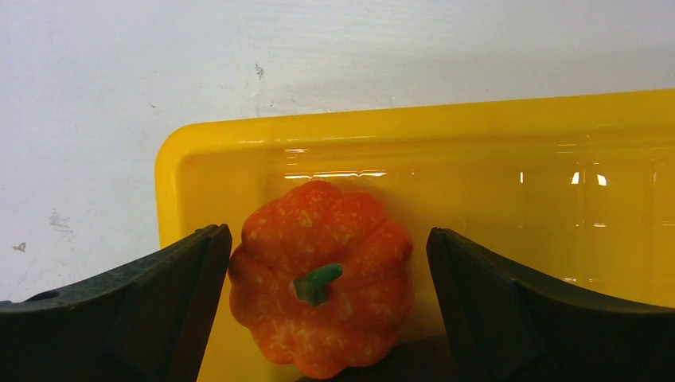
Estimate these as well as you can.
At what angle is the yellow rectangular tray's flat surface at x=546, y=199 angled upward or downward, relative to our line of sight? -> 7° down
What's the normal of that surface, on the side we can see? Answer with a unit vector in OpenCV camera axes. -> [-0.21, 0.09, -0.97]
